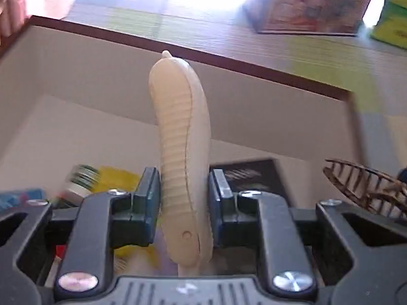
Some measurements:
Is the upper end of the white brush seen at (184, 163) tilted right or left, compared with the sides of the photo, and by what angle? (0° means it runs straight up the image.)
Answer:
3 deg left
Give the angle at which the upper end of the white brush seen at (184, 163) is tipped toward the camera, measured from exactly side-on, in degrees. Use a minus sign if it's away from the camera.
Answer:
-20
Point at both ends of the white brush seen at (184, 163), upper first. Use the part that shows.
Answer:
(179, 50) and (189, 275)
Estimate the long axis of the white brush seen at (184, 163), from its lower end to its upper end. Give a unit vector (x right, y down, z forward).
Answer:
[-0.07, -0.94, 0.33]
